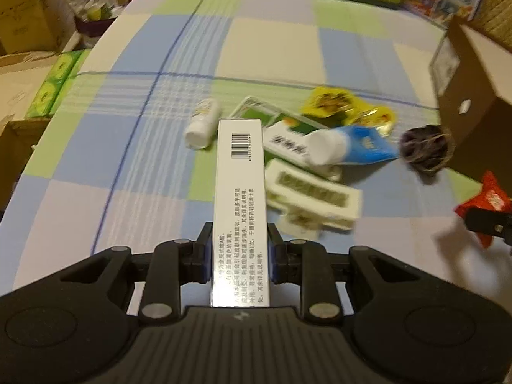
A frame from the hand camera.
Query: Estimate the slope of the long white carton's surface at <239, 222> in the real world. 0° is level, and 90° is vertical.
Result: 4°
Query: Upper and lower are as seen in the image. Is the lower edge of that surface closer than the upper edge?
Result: yes
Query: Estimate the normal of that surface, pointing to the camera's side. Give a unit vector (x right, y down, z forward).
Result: [0.03, -0.48, -0.88]
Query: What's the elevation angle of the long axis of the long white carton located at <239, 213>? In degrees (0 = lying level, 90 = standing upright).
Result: 0°
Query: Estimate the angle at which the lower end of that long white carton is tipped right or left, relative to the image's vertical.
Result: 1° right
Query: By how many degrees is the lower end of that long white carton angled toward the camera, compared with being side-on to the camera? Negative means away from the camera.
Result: 28
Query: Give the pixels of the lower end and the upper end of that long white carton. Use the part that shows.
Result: <241, 307> and <236, 118>
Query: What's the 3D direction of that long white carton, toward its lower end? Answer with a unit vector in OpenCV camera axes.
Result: [0.05, 0.88, -0.48]
